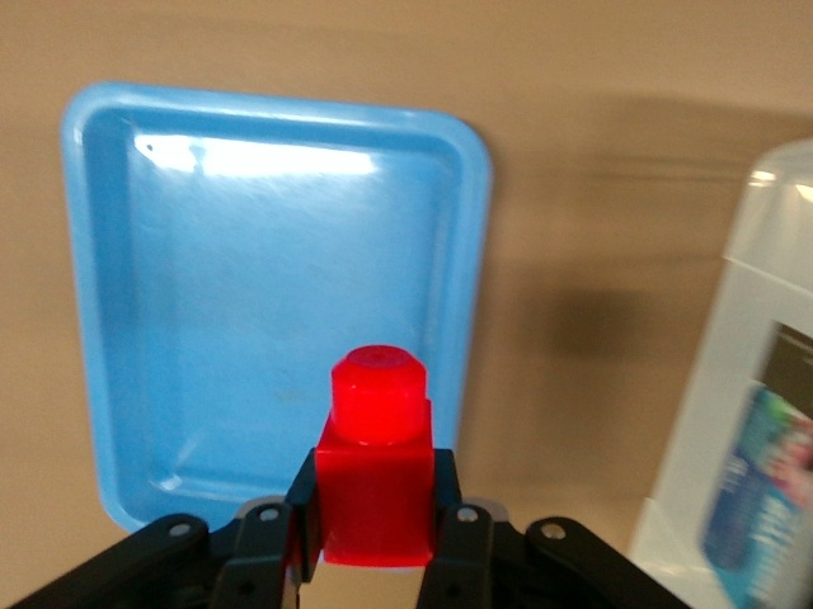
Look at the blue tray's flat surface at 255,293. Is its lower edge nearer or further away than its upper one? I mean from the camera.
Further away
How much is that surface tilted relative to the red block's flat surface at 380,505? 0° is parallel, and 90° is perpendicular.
8°
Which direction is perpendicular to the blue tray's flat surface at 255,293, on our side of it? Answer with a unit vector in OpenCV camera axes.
[-0.06, 0.28, -0.96]
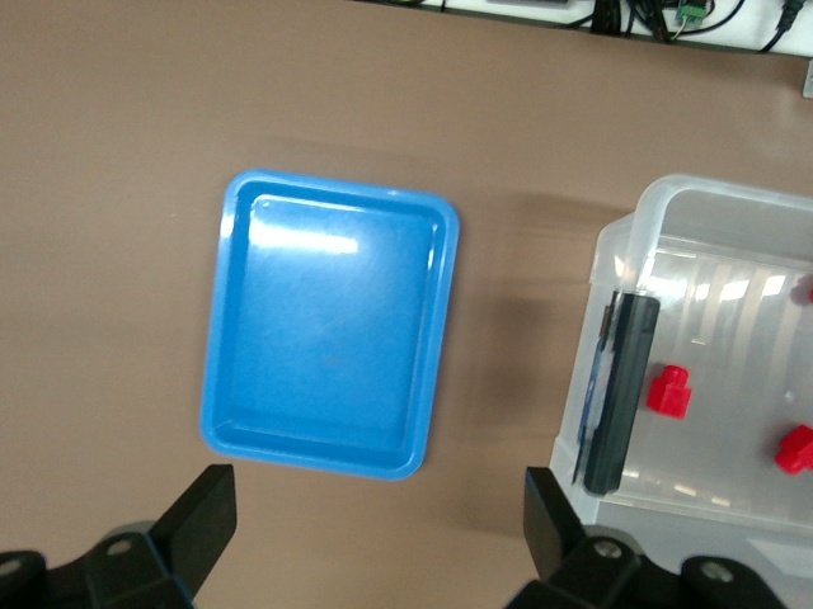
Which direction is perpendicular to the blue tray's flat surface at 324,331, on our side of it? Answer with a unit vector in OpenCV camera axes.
[-0.01, 0.09, -1.00]
